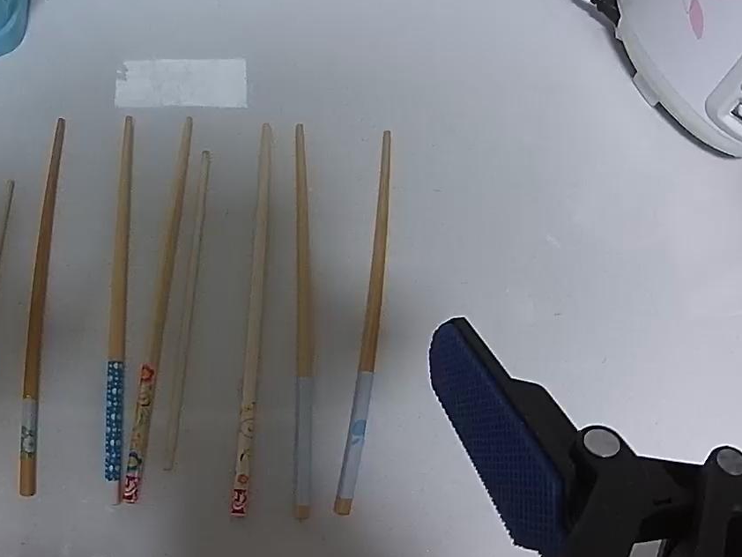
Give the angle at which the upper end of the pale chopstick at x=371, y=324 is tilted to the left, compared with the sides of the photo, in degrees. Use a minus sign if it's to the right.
-7
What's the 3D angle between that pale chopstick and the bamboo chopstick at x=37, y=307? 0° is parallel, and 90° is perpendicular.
14°
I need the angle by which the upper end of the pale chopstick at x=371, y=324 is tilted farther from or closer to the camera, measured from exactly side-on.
Farther from the camera by 19°
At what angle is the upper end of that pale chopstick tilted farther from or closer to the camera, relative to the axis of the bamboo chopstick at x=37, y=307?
Farther from the camera by 4°
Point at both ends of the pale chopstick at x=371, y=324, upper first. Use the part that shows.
x=387, y=130 and x=340, y=514
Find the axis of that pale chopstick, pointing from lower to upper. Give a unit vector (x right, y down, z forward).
x=0.09, y=-0.93, z=0.37
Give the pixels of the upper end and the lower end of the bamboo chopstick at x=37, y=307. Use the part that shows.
x=61, y=118 and x=27, y=496
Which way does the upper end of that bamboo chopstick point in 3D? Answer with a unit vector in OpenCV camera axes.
x=-0.14, y=-0.94, z=0.31
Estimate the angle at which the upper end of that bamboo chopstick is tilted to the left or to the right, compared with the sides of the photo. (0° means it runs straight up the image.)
To the right by 5°
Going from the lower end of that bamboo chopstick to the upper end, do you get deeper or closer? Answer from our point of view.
Deeper
